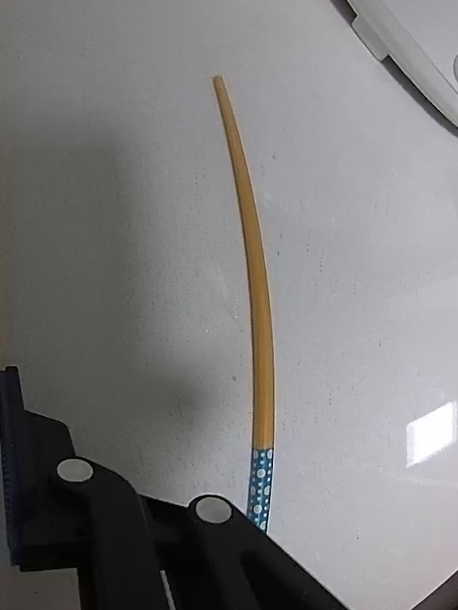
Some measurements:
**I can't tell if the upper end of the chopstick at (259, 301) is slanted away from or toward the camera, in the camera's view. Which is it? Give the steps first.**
Ends: upper (216, 75); lower (255, 530)
Axis, lower to upper (right, down, forward): [-0.08, -0.98, 0.17]
Result: away from the camera

